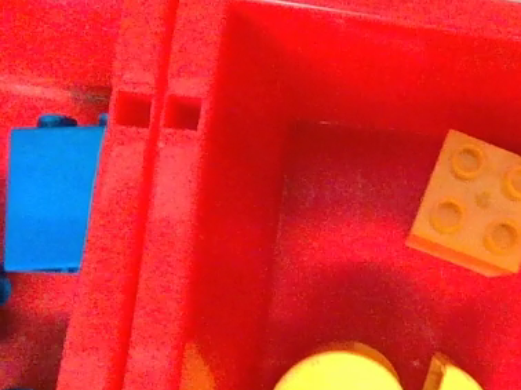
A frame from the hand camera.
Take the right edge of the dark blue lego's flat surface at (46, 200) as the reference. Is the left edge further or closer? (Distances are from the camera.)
Further

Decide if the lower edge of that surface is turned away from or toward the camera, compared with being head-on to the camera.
Toward

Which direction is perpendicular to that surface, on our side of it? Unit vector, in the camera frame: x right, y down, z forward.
x=-0.23, y=-0.16, z=-0.96

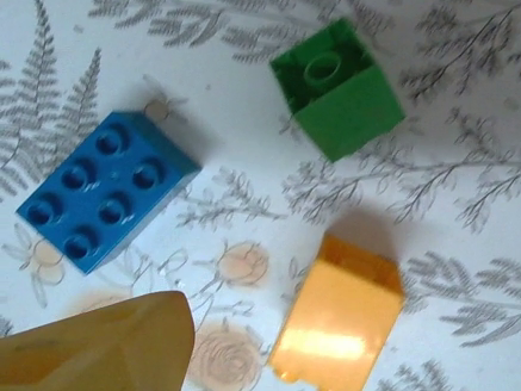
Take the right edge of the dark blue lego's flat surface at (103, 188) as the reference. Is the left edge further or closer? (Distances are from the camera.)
Further

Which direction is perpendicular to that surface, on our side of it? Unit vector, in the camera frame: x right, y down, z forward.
x=-0.18, y=0.15, z=-0.97

